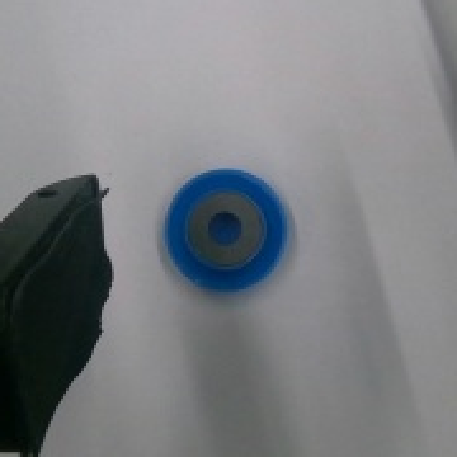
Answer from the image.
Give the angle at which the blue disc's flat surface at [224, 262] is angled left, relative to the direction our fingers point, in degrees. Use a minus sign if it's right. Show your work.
Normal (right, down, forward): [-0.10, -0.06, -0.99]
Fingers: [0.03, -0.39, 0.92]
Result: 5

